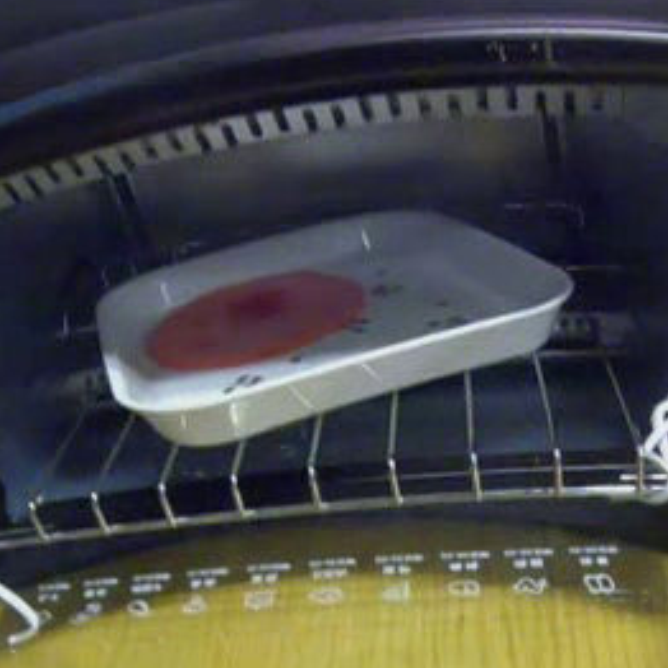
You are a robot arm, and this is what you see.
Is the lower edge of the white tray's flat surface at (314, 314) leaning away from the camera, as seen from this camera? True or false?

False.

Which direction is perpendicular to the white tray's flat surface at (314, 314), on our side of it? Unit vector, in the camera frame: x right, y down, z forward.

(-0.18, -0.87, -0.46)

